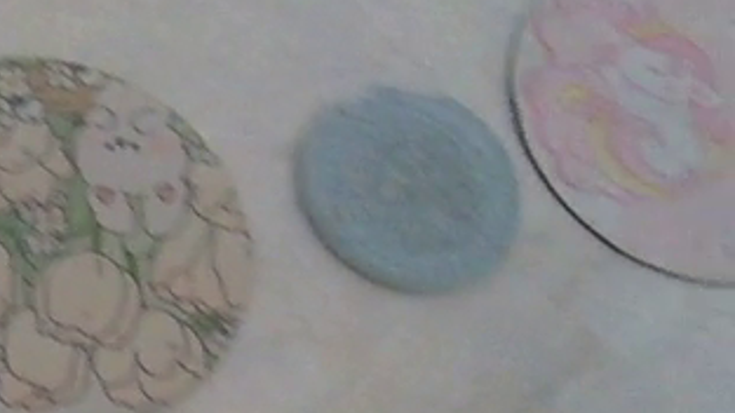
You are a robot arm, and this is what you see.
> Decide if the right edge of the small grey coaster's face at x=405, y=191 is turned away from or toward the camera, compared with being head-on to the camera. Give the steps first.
Normal (right, down, forward): x=0.46, y=-0.51, z=-0.72
Result: Away
